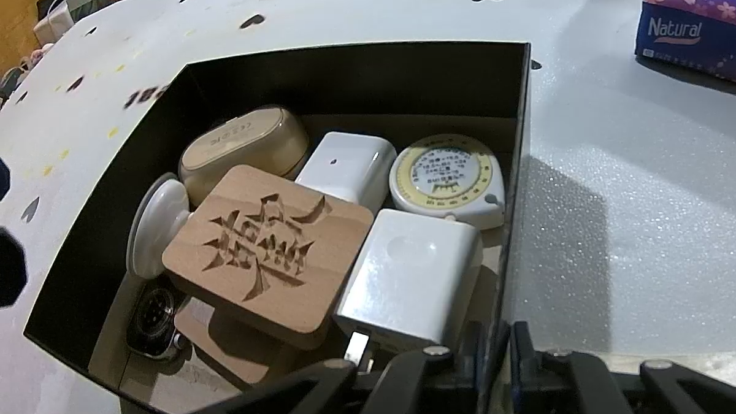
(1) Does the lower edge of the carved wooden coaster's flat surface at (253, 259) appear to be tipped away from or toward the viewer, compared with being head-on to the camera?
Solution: Toward the viewer
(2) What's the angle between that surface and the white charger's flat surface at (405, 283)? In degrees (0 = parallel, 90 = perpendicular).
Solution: 17 deg
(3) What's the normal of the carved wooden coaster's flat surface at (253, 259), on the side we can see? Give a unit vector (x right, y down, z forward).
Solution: [0.04, -0.66, -0.75]
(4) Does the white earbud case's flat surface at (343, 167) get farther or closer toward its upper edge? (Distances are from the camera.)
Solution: Farther
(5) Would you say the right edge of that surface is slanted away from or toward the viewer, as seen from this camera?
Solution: Toward the viewer
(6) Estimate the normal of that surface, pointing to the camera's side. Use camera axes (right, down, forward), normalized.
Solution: [-0.25, -0.62, -0.75]
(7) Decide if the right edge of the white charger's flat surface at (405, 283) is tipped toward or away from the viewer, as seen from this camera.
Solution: Toward the viewer
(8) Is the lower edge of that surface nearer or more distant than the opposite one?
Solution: Nearer
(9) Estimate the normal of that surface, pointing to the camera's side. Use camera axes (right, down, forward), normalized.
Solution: [-0.26, -0.62, -0.74]
